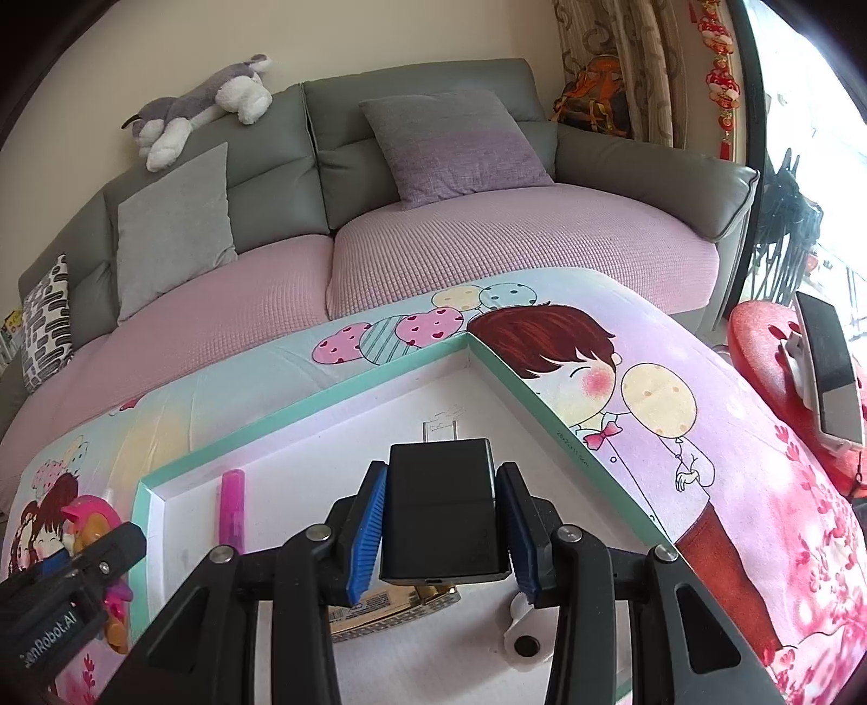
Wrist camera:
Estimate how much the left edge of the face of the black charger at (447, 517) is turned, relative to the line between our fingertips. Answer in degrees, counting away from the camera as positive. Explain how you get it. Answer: Normal (right, down, forward): (-0.09, -0.71, -0.70)
Line between the fingertips: (1.00, 0.00, -0.02)
Result: 5
